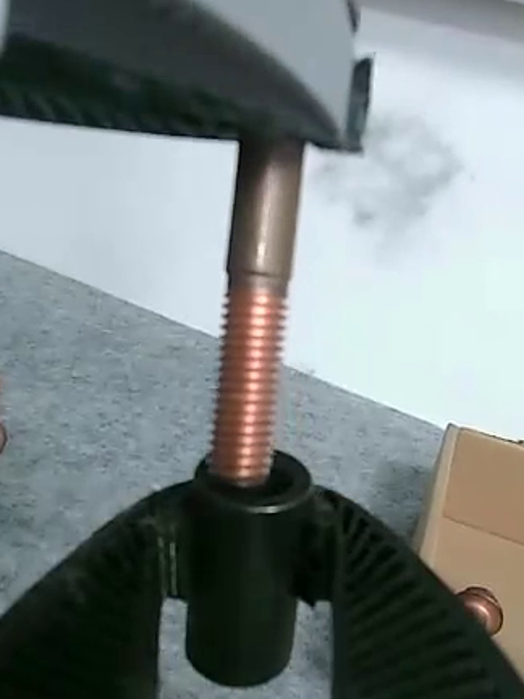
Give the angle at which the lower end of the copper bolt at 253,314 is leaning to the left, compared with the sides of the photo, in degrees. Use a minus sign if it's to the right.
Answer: 6
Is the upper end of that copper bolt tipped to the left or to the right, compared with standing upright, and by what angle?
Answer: 7° to the left
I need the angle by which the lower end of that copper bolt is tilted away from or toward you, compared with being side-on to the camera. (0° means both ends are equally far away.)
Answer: 3° away from me
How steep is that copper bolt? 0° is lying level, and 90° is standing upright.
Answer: 72°
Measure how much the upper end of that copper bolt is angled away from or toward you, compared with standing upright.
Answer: 17° away from me
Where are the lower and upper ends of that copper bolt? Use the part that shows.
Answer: 236,484 and 271,138
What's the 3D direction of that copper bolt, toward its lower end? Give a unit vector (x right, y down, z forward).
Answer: x=-0.10, y=0.99, z=0.09
